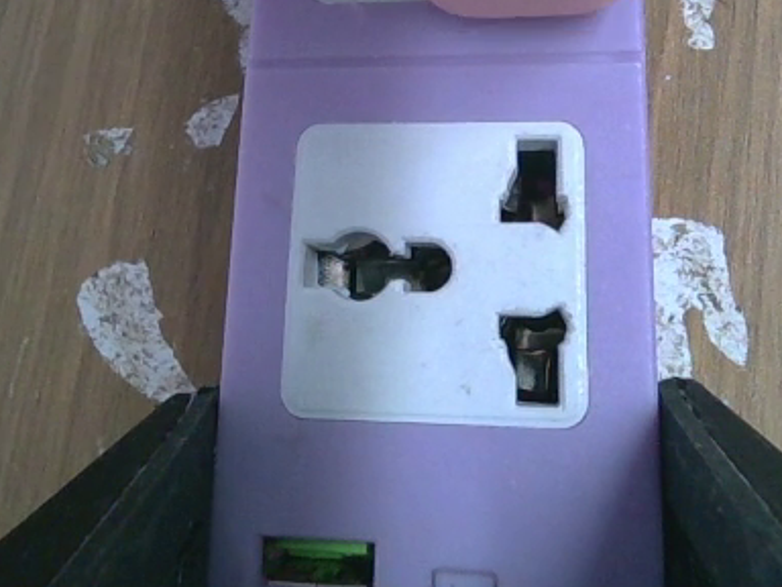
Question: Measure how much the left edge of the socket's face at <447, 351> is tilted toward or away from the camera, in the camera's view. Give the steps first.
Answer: Normal (right, down, forward): (-0.19, -0.08, -0.98)
Result: Away by 7°

